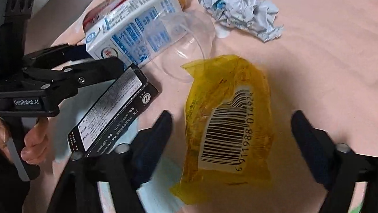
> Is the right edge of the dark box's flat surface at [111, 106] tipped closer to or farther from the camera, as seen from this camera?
closer
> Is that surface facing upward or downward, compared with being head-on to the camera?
up
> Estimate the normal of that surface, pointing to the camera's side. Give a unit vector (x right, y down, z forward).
(-0.43, -0.38, -0.82)
